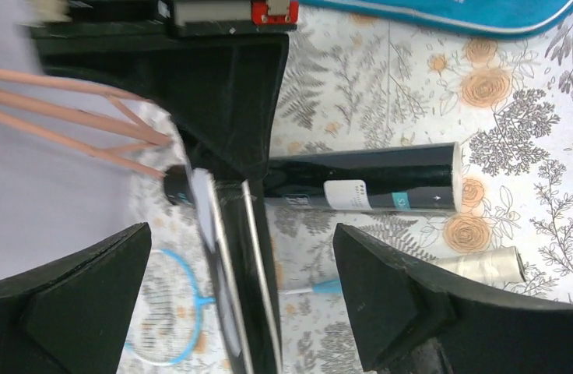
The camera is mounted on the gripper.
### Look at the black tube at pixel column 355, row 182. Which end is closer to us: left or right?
Right

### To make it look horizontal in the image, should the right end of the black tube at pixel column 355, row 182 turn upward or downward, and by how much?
Turn it down by 4 degrees

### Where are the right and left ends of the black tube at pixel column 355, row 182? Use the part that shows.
column 462, row 175 and column 264, row 187

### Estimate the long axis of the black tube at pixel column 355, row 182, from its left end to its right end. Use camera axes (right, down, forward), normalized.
[0.84, -0.05, -0.54]

